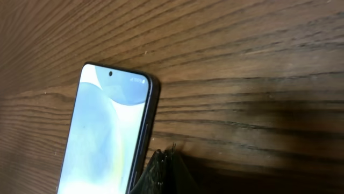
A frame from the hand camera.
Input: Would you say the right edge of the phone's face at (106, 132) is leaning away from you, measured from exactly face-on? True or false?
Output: False
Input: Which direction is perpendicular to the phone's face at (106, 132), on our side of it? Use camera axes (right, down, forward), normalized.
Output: [-0.50, -0.07, -0.87]
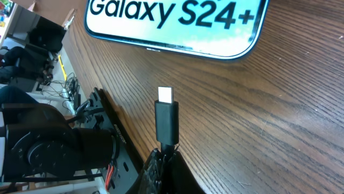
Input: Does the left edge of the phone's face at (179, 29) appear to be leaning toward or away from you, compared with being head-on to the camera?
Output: Away from me
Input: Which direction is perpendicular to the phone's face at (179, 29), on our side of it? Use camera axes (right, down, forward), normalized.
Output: [-0.37, -0.01, -0.93]
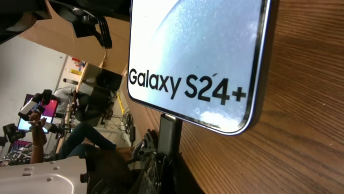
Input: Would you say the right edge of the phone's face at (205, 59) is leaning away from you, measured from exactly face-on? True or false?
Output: False
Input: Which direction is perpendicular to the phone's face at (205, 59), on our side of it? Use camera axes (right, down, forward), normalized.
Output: [-0.70, 0.04, -0.71]
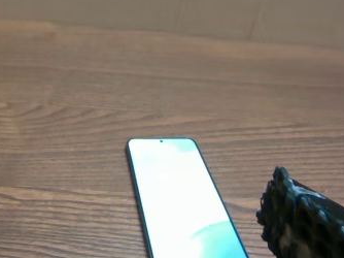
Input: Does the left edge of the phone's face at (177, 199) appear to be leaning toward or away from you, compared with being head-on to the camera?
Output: Toward me
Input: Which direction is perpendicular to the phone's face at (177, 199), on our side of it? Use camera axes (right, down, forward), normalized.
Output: [0.18, -0.76, -0.62]
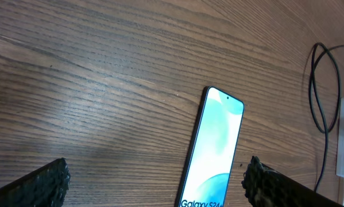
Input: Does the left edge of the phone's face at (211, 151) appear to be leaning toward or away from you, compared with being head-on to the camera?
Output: Toward me
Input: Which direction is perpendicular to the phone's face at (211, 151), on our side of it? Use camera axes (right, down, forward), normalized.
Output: [0.53, -0.01, -0.85]
